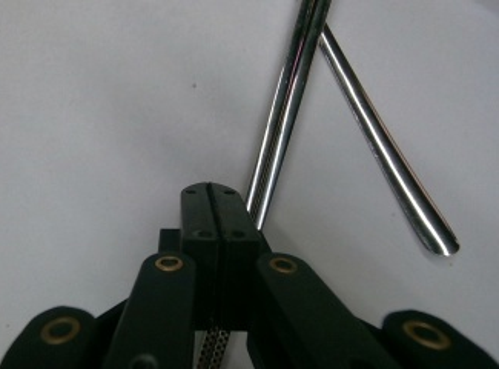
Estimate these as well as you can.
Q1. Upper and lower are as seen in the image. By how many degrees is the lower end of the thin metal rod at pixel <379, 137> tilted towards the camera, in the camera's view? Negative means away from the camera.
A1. 8

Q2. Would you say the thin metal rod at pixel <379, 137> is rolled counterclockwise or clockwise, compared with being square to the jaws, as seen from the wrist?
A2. counterclockwise

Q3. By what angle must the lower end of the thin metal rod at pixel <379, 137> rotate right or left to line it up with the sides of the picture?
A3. turn it 30° left

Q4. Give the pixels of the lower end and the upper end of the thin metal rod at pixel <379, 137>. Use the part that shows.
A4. <447, 256> and <318, 30>

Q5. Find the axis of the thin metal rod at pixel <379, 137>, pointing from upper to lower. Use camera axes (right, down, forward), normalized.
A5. [0.39, 0.91, -0.16]

